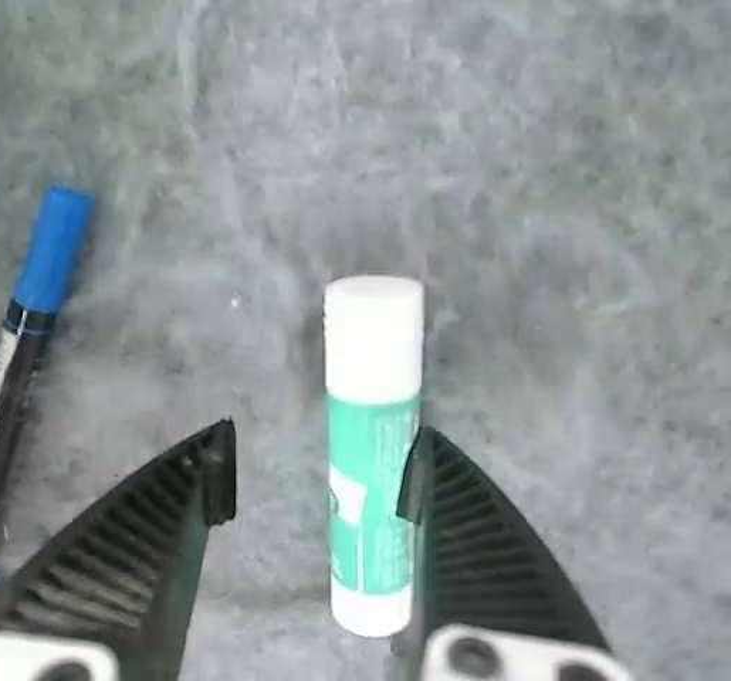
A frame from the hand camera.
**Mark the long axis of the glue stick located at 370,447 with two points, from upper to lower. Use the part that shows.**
374,275 and 366,636

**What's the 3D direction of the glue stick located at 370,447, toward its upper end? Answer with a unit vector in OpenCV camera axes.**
x=0.02, y=-0.96, z=-0.27

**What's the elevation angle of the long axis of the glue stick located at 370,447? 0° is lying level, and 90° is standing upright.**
2°

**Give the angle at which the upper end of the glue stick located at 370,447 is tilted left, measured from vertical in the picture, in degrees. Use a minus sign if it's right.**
-1

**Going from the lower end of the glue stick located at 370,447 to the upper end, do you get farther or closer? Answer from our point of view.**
closer

